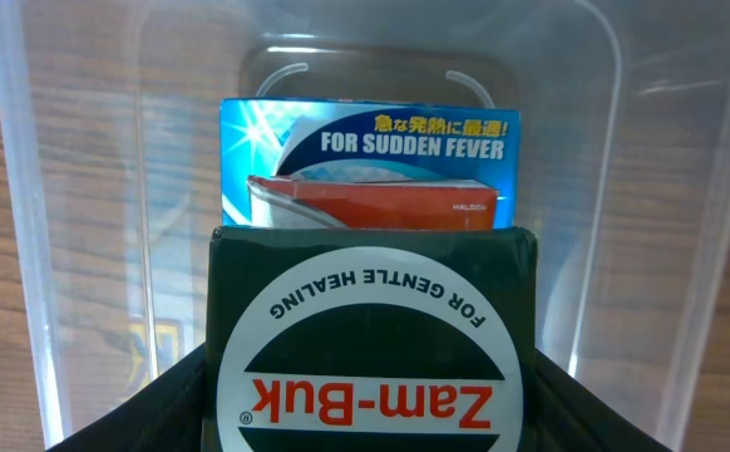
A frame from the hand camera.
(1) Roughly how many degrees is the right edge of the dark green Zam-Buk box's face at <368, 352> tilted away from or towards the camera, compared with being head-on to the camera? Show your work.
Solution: Normal (right, down, forward): [0.01, -0.06, -1.00]
Result: 1 deg away from the camera.
